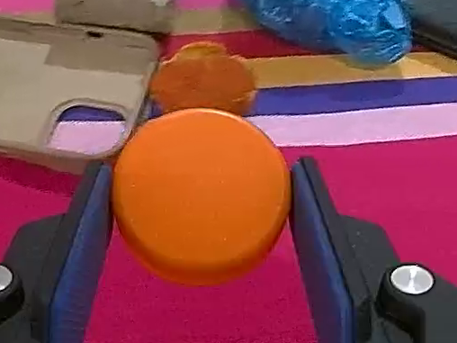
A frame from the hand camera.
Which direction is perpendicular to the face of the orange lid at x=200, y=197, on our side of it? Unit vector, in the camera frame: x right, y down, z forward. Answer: [0.07, -0.34, -0.94]
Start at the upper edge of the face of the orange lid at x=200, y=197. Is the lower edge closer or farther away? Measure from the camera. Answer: closer
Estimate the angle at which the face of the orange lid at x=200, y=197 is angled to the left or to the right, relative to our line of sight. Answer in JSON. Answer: {"direction": "right", "degrees": 1}
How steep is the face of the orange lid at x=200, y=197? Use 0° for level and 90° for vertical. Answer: 17 deg
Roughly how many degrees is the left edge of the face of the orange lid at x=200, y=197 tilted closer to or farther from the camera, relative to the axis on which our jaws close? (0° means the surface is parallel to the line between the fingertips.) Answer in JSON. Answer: {"direction": "none", "degrees": 0}
